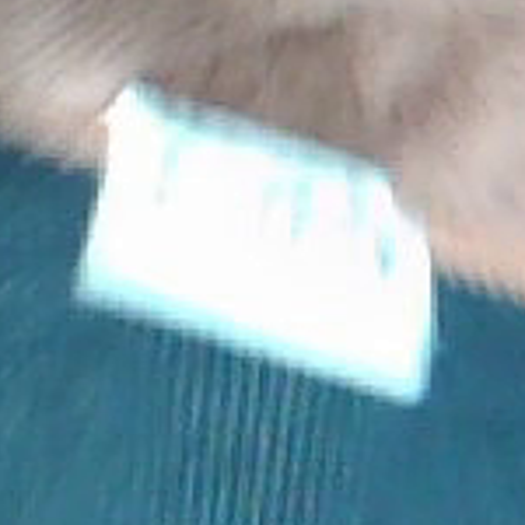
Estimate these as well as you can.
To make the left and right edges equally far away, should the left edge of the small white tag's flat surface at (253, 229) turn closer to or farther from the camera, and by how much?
turn it 1 degree farther from the camera
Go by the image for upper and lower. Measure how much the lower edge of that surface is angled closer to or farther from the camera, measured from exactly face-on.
39 degrees farther
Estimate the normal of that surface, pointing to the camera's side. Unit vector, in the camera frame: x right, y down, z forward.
[0.02, 0.65, -0.76]
